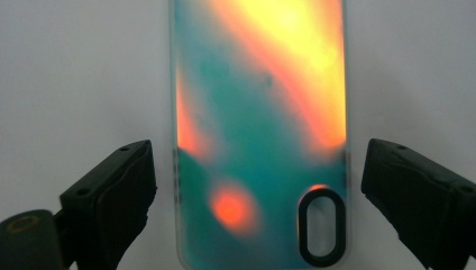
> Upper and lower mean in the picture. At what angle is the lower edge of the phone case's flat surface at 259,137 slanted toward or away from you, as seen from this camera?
1° away
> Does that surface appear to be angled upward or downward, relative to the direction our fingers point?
Up
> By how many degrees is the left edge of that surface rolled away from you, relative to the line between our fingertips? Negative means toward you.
1
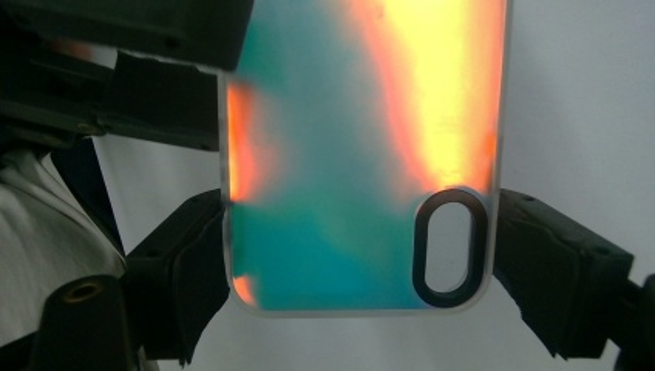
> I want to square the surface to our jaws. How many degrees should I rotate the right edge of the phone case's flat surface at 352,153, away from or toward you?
Turn it 1° toward me
